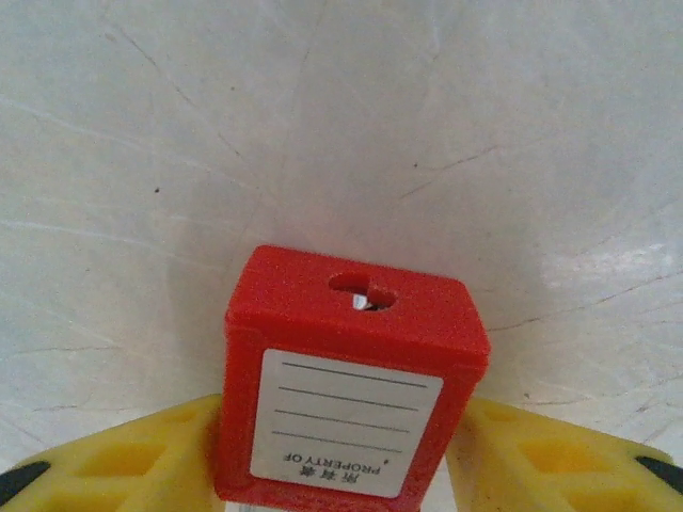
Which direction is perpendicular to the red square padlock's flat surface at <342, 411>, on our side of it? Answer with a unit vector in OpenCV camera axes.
[-0.02, 0.44, -0.90]

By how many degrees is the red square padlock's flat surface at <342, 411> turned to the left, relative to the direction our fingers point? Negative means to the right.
2

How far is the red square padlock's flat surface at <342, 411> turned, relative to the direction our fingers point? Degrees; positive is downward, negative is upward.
0

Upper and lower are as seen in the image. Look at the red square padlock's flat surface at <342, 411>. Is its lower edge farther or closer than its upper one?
Farther.

